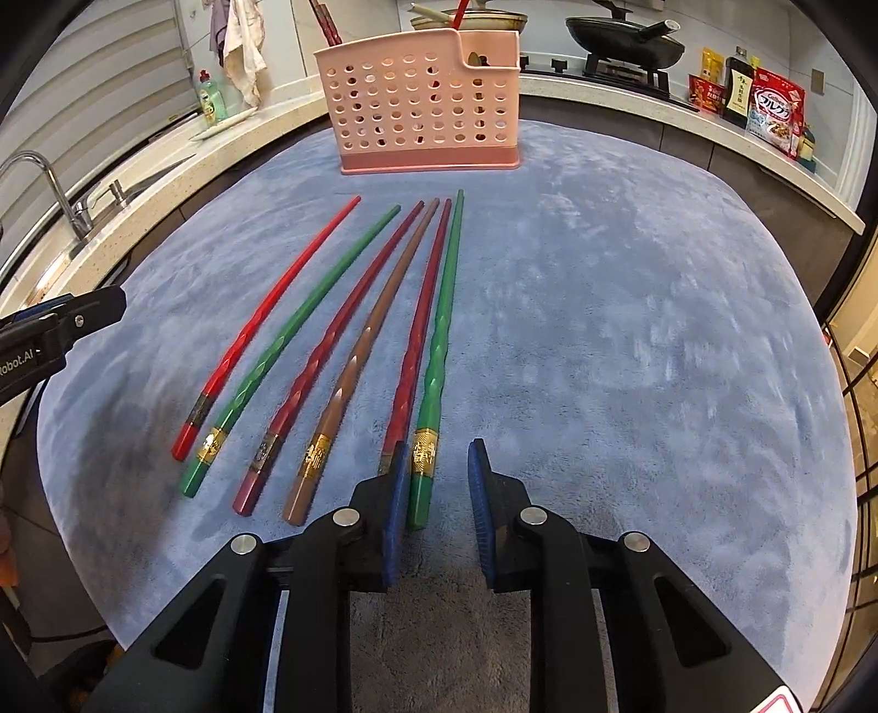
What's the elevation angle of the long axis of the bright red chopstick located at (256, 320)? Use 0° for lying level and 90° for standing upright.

0 deg.

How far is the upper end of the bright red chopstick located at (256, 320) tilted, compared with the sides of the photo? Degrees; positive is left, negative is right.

-35

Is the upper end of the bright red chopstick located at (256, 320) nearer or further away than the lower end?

Further away.

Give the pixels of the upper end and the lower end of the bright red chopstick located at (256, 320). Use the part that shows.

(360, 196) and (175, 459)

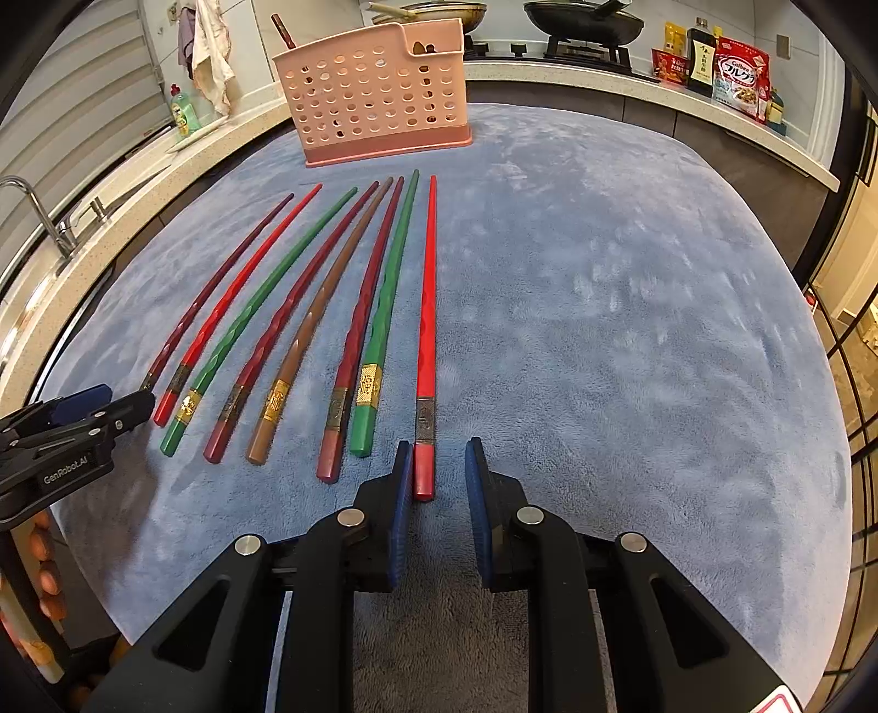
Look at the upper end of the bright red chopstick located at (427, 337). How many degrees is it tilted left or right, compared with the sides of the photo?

Right by 2 deg.

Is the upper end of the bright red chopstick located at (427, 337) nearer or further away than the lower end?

Further away.

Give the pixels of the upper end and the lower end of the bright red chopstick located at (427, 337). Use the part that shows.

(433, 175) and (423, 501)

